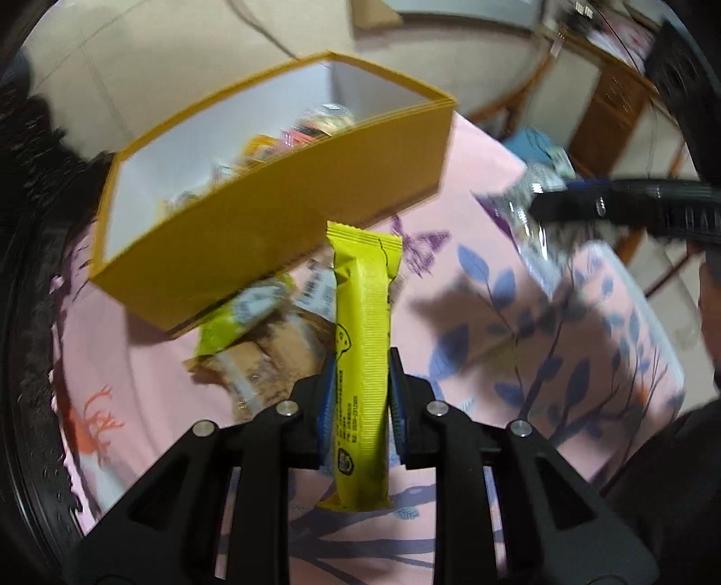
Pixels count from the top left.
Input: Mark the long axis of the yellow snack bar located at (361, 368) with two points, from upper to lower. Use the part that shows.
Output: (362, 222) and (359, 512)
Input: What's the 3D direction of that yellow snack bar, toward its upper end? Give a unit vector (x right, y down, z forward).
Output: (0.01, -0.97, 0.23)
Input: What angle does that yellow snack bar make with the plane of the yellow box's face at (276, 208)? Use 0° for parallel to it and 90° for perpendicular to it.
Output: 55 deg
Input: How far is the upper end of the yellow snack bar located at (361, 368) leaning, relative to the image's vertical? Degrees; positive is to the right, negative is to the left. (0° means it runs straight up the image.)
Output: 1
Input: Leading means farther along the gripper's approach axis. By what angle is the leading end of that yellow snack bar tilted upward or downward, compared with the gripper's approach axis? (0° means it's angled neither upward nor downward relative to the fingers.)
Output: 60 deg upward
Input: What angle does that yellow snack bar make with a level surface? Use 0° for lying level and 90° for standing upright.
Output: 12 deg
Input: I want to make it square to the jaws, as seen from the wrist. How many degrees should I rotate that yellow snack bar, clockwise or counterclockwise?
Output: Turn it 1 deg counterclockwise
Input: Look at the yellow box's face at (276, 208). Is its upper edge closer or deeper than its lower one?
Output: Closer
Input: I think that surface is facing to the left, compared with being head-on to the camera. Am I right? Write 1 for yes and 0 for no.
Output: 0
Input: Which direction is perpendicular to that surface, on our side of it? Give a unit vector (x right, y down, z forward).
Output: (0.52, 0.76, -0.39)
